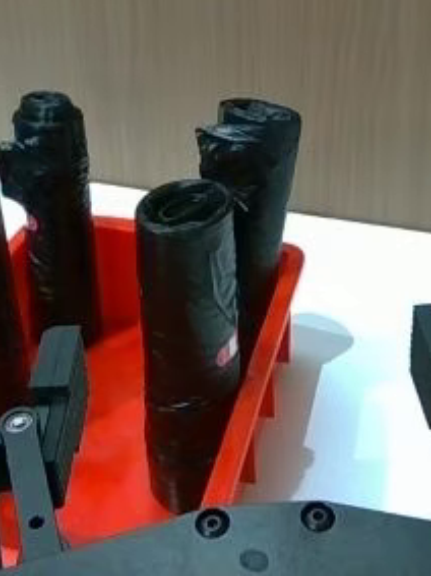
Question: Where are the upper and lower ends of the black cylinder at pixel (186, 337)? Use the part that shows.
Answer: (188, 179) and (184, 511)

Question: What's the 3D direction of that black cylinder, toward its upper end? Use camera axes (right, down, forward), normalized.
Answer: [0.02, -0.81, -0.58]

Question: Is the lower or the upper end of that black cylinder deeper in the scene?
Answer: lower

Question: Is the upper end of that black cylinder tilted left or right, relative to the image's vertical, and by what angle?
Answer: 1 degree right

